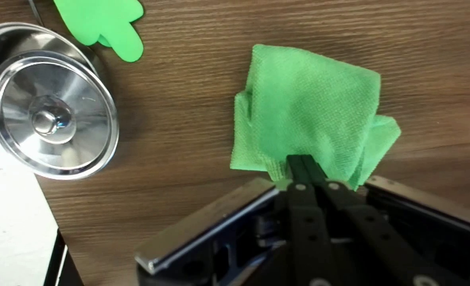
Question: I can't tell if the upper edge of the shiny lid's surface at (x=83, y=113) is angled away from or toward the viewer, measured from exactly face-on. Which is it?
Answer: Toward the viewer

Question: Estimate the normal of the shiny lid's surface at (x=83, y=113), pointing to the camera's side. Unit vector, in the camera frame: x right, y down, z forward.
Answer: [-0.05, 0.30, -0.95]

